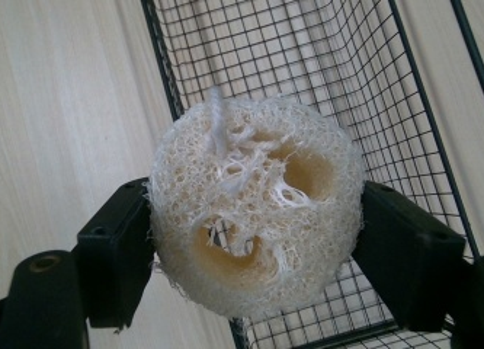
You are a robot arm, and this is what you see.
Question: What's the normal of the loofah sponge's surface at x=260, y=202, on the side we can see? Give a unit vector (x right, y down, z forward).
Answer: [0.13, 0.12, -0.98]

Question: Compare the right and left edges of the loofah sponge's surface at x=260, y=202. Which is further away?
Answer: the right edge

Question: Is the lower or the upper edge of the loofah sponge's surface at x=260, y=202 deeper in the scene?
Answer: the lower edge

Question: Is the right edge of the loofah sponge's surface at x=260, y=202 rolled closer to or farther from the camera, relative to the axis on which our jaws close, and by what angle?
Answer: 4° farther from the camera

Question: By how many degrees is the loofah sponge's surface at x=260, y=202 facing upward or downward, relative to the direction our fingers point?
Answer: 10° upward

